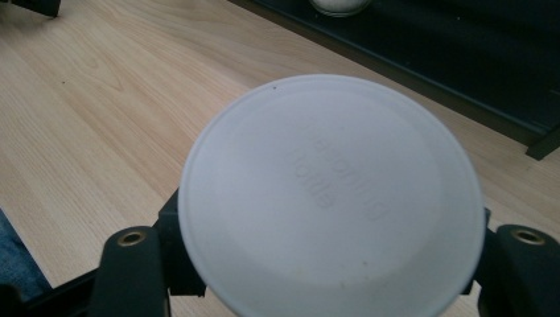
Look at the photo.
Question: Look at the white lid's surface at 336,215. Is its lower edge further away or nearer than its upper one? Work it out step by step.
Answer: Normal (right, down, forward): [-0.04, -0.49, -0.87]
Result: nearer

